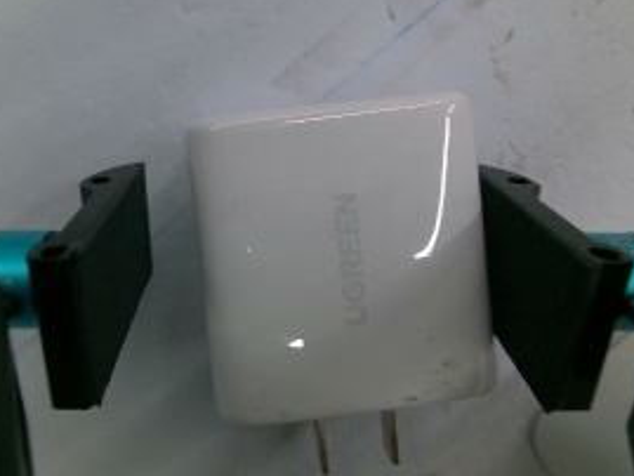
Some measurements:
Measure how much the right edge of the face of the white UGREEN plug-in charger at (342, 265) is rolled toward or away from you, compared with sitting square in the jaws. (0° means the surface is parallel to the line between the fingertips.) 2° away
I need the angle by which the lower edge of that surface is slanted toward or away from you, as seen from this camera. 7° away
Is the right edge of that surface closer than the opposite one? No
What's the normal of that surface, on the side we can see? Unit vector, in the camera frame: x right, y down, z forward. (0.15, 0.06, -0.99)
